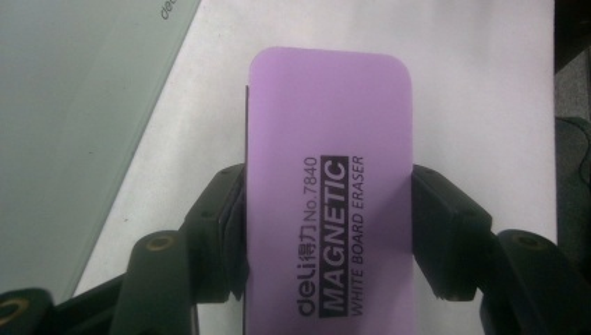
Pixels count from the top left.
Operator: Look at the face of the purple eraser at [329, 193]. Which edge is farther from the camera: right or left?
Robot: the right edge
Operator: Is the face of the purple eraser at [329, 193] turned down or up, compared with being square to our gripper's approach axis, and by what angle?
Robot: 23° up
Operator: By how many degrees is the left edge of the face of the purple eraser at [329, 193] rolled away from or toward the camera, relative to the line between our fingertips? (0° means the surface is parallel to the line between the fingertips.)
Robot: 8° toward the camera
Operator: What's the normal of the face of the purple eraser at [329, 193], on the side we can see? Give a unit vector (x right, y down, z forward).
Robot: x=0.14, y=-0.10, z=-0.99
